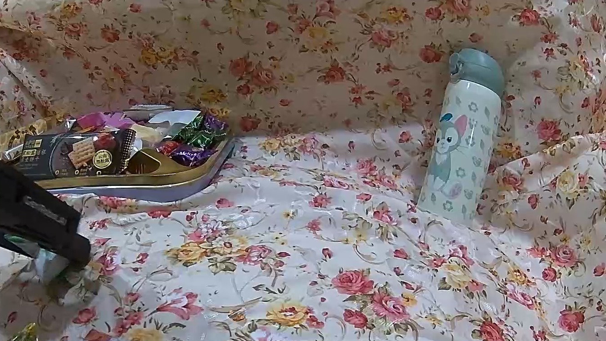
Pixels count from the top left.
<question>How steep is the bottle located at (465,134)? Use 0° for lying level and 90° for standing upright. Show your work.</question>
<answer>Ends: upper (477,50); lower (445,218)
Axis, lower to upper (right, down, forward): (0.21, -0.98, -0.04)
Up: (0.10, -0.91, -0.40)
Result: 68 degrees</answer>
